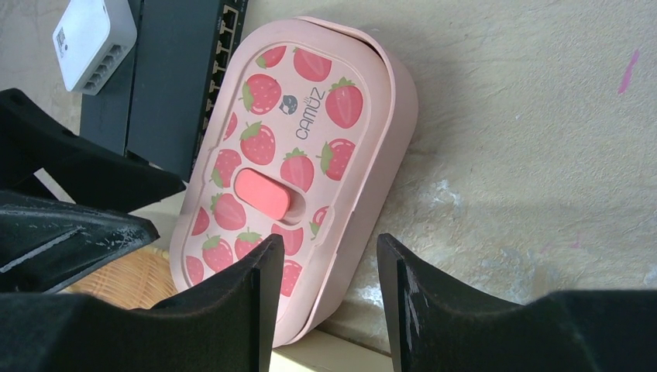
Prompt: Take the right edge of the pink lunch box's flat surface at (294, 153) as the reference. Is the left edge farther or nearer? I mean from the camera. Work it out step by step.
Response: Normal (right, down, forward): (-0.37, 0.07, -0.93)
Result: Farther

